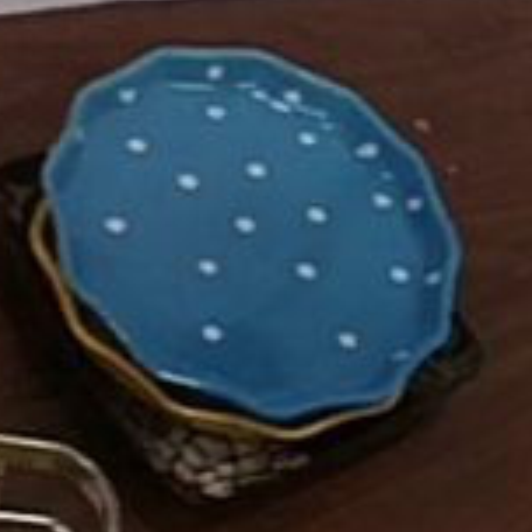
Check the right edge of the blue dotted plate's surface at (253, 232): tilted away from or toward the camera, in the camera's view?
away
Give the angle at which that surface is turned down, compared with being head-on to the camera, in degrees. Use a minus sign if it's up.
-36
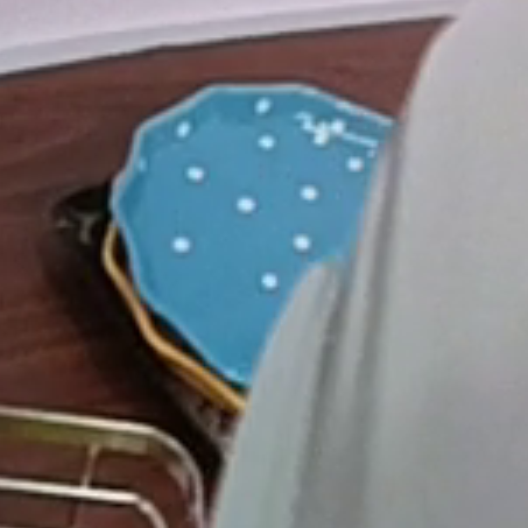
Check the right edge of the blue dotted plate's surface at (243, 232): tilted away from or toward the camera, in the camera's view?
away
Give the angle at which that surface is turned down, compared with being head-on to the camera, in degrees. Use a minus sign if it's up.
-38
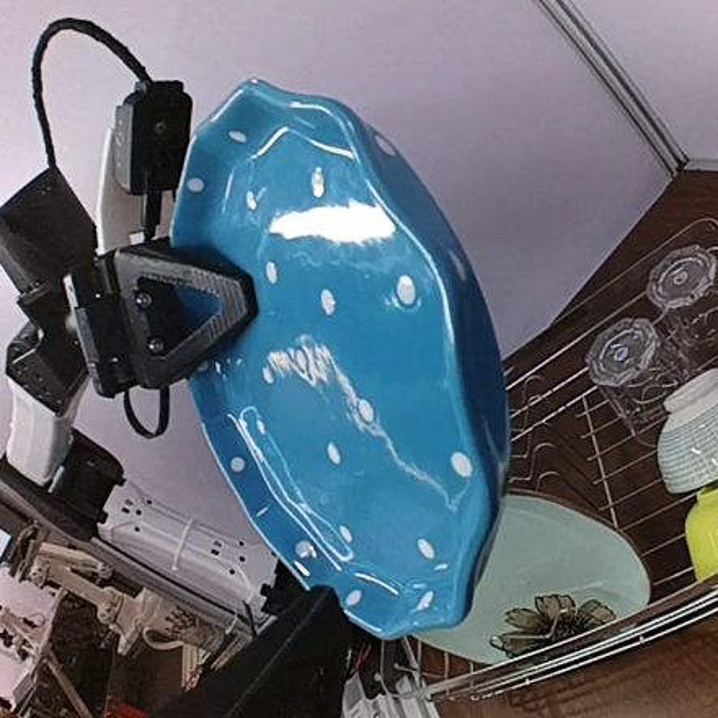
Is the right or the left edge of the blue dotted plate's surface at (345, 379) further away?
left
